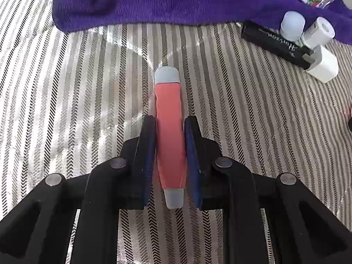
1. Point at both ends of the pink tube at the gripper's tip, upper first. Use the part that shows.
(166, 66) and (176, 208)
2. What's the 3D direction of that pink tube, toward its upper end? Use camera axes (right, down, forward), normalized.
x=-0.08, y=-0.98, z=0.17
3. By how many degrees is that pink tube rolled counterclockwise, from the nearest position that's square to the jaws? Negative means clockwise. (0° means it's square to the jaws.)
5
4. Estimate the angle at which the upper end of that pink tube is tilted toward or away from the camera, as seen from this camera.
9° away from the camera.
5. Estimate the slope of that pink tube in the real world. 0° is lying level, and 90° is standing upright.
2°.
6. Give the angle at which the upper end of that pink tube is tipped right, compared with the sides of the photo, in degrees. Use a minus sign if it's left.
-4
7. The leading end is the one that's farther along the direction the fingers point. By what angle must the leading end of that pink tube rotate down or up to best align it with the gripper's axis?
Turn it 48° down.
